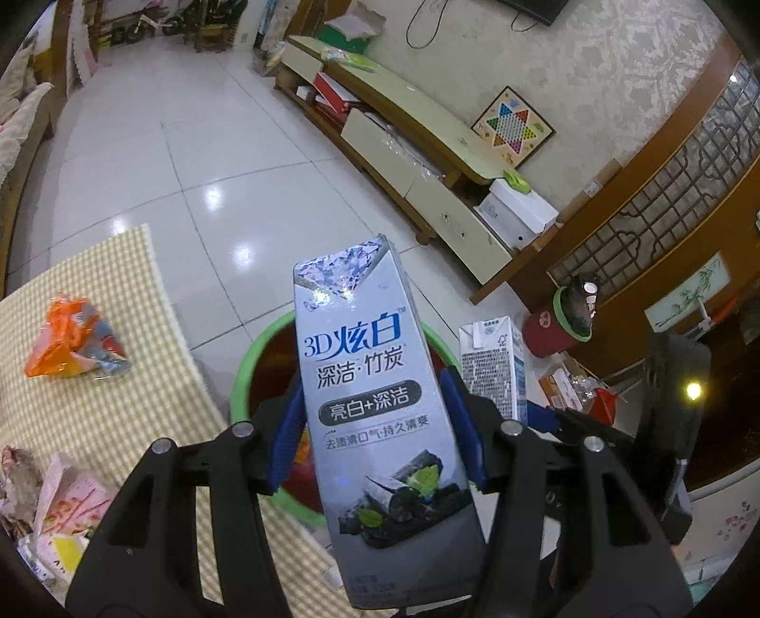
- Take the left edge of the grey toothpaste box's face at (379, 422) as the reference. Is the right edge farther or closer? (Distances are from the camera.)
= Closer
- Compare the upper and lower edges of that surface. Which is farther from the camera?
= The upper edge
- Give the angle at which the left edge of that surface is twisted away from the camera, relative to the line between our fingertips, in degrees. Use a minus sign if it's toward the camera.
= 9
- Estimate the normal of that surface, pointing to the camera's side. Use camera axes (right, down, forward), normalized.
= x=-0.14, y=-0.55, z=-0.82
